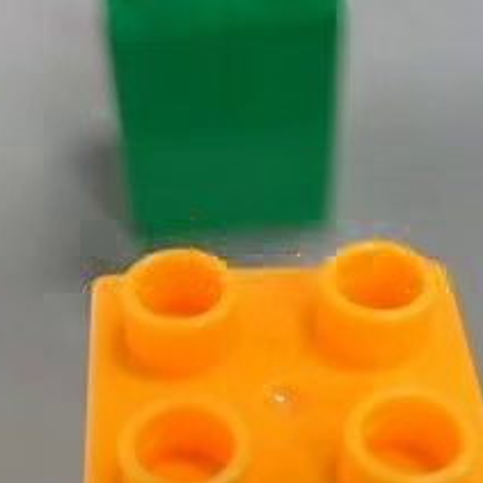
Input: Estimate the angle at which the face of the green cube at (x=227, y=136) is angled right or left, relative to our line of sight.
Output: 5° right
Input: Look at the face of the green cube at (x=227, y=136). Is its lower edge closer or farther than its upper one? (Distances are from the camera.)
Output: farther
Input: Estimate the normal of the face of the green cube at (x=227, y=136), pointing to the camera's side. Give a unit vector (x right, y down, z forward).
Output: (0.08, 0.63, -0.78)
